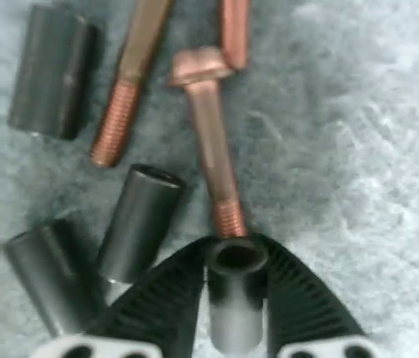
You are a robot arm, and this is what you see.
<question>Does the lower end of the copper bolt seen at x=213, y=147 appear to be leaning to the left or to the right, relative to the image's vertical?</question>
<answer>To the right.</answer>
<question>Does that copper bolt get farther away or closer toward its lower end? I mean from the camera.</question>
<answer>Farther away.</answer>
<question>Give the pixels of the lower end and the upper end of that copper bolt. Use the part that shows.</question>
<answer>x=233, y=238 and x=192, y=49</answer>
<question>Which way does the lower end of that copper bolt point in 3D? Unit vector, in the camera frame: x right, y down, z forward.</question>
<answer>(0.21, 0.95, 0.23)</answer>
